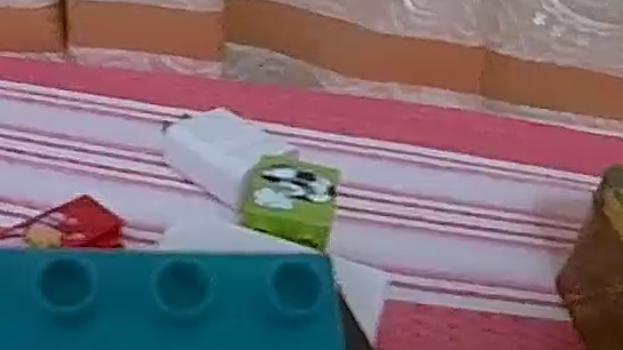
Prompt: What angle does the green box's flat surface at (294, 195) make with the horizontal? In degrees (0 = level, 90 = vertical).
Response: 1°

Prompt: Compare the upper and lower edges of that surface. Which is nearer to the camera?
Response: Lower

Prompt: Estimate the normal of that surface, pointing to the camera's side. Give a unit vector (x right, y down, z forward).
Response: x=0.18, y=-0.82, z=-0.54

